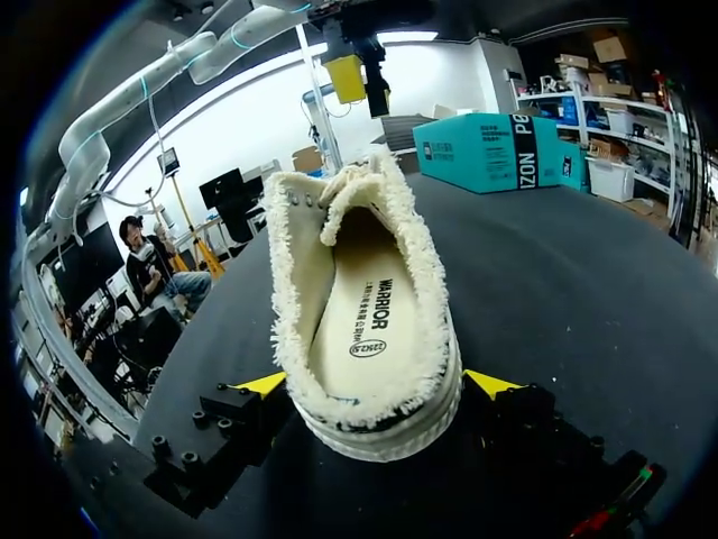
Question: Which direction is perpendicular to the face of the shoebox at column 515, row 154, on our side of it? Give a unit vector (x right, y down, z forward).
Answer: (0.05, 0.48, -0.88)

